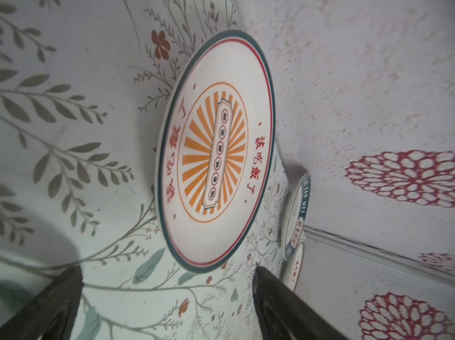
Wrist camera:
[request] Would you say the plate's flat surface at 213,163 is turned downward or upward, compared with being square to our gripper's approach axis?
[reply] Upward
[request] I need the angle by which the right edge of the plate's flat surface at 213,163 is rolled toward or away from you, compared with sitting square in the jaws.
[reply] Away from me by 44 degrees
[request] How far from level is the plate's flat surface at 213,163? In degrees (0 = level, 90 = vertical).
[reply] 1 degree
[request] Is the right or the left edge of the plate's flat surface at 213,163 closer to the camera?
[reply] The left edge
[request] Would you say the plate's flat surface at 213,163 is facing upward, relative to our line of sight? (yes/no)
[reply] No
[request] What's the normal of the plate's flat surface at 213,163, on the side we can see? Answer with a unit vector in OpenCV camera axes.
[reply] (0.88, 0.19, -0.45)
